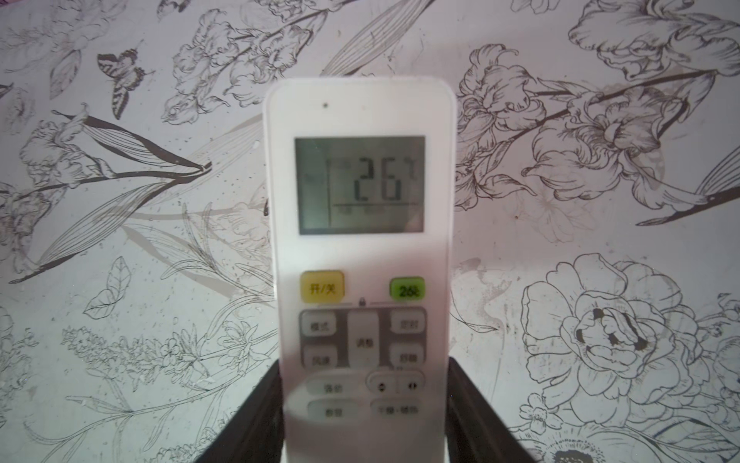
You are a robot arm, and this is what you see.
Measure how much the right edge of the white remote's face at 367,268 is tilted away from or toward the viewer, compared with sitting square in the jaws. 0°
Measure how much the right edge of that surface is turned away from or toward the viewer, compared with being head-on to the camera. Away by 2°
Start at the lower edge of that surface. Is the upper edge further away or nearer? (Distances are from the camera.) Nearer
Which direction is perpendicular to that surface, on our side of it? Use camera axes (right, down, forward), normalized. x=0.04, y=0.14, z=-0.99
